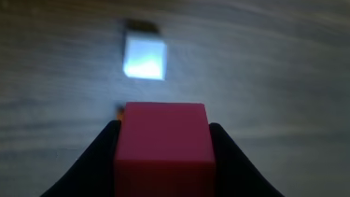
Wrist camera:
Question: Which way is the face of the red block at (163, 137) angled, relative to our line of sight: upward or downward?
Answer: Upward

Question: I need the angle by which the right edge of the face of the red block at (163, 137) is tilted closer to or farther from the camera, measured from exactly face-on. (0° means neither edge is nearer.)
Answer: 4 degrees farther from the camera

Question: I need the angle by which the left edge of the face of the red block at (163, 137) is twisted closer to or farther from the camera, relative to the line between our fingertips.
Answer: 3 degrees closer to the camera

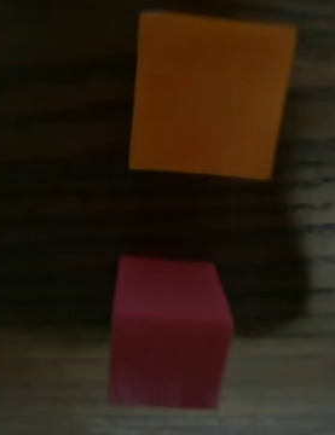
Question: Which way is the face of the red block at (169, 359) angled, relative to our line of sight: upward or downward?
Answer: Downward

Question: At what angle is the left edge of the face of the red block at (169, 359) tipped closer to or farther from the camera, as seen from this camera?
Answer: 3 degrees closer to the camera

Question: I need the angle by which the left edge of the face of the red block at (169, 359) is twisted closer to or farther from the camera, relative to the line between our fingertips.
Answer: 4 degrees closer to the camera

